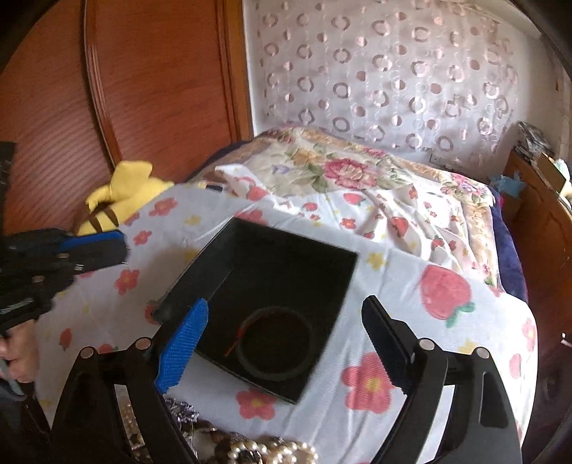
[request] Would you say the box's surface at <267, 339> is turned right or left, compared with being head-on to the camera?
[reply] Left.
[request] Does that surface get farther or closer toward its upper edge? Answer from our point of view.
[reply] Farther.
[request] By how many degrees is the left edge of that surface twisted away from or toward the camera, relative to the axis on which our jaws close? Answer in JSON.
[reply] {"direction": "away", "degrees": 5}
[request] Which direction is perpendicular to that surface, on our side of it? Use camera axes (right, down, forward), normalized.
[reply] [-0.08, -0.76, -0.65]
